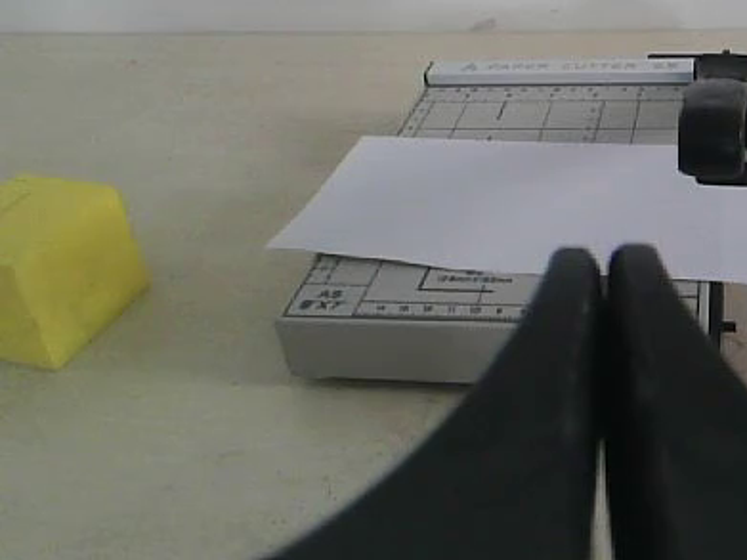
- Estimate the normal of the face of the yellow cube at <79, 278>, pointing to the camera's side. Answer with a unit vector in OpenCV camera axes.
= x=0.86, y=0.17, z=-0.49
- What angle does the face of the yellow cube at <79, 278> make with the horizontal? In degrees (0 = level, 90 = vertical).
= 89 degrees
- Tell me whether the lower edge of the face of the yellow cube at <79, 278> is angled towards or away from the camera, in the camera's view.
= Away
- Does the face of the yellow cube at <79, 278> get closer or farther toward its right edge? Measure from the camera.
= Farther
